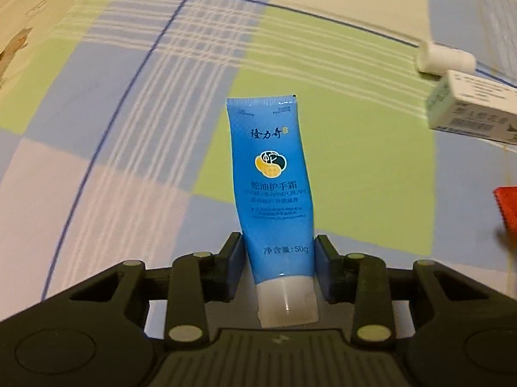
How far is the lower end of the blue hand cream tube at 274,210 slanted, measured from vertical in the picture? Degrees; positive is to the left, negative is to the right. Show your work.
Ends: lower 288,325; upper 261,94
Result: -7
